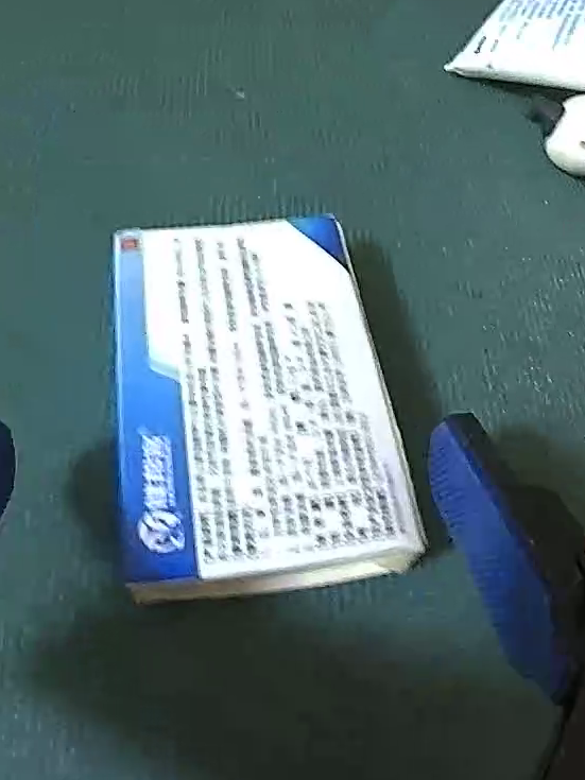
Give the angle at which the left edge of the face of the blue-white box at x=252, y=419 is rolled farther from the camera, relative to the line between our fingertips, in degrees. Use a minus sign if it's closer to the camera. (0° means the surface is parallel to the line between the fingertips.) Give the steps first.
Normal (right, down, forward): [0.11, -0.44, -0.89]
Line between the fingertips: [0.99, -0.01, 0.13]
Result: 0
